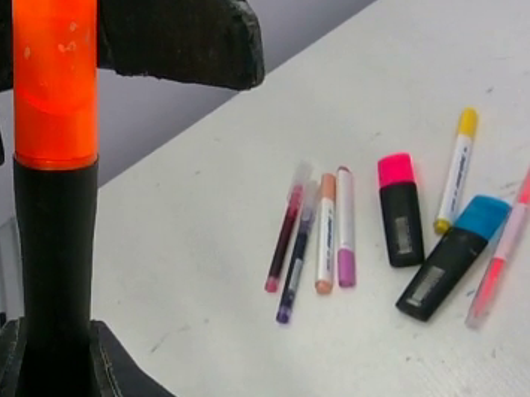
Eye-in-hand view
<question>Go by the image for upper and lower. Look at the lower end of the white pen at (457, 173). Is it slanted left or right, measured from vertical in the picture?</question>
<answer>left</answer>
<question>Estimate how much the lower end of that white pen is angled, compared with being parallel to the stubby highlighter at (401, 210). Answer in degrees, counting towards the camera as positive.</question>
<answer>2</answer>
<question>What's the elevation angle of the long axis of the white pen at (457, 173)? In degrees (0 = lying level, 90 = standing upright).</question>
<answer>2°</answer>
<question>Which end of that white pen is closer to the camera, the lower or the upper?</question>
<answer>lower</answer>
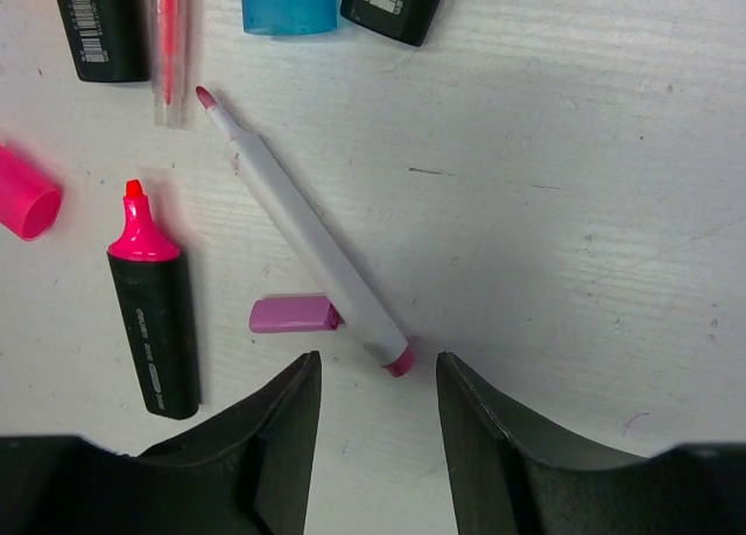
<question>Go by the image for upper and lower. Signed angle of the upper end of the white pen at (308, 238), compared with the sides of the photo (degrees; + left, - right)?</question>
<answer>35</answer>
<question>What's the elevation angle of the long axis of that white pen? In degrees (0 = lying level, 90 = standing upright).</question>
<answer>4°</answer>
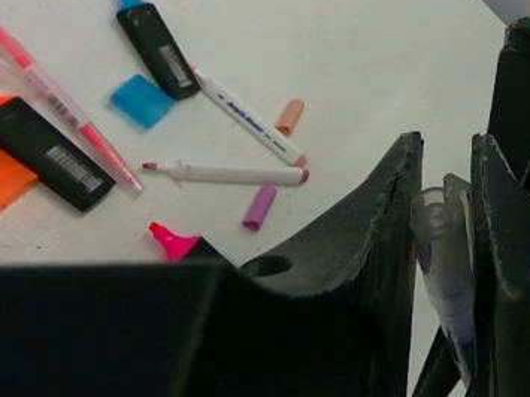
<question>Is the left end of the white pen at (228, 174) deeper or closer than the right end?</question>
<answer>closer</answer>
